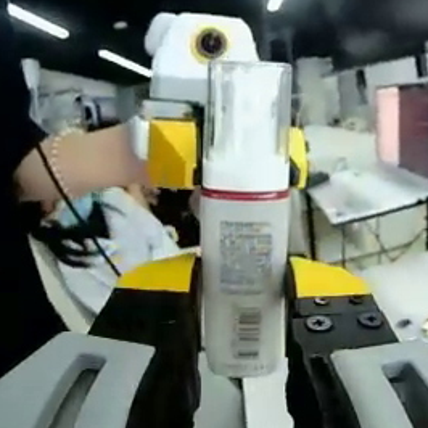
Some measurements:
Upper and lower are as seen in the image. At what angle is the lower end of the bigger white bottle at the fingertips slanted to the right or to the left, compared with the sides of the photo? 2 degrees left
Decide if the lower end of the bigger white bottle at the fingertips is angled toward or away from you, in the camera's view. away
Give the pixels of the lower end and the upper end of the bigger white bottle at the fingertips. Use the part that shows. <240, 377> and <251, 62>
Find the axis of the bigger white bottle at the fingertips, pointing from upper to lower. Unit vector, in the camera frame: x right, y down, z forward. x=-0.03, y=0.98, z=0.22
